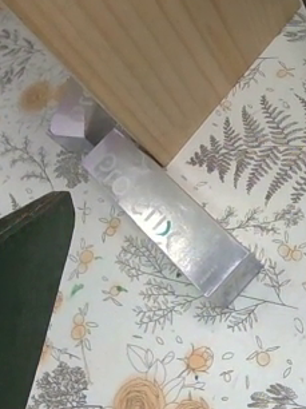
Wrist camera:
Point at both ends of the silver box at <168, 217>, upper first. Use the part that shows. <98, 144> and <240, 291>
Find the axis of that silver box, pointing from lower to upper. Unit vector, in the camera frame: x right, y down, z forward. x=-0.58, y=-0.60, z=0.55
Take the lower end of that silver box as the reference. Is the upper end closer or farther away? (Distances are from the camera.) Farther away
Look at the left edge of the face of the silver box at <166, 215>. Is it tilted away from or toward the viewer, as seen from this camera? Away from the viewer
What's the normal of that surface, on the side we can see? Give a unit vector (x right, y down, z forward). x=-0.43, y=-0.35, z=-0.83
